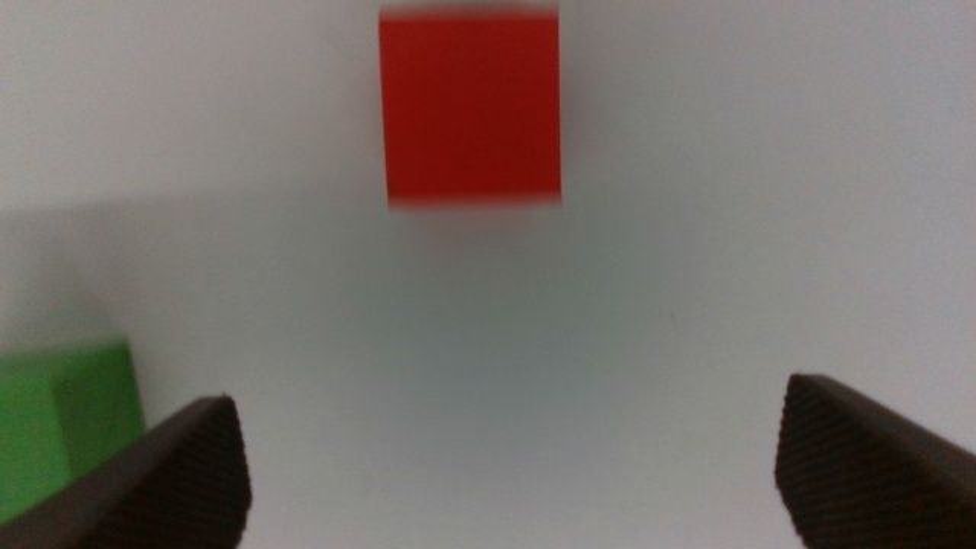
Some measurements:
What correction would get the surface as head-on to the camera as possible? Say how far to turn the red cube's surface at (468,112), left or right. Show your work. Normal (right, down, forward): (0.04, 0.11, -0.99)
Result: Turn it 1 degree left
